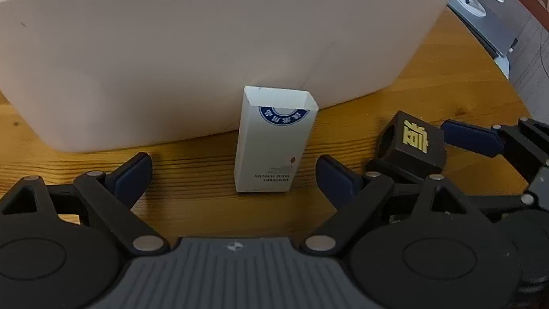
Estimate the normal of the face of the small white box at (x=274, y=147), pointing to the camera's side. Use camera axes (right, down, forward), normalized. x=0.13, y=0.68, z=-0.72
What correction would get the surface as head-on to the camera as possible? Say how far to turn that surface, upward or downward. turn it upward by 42°
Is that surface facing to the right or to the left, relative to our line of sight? to the right
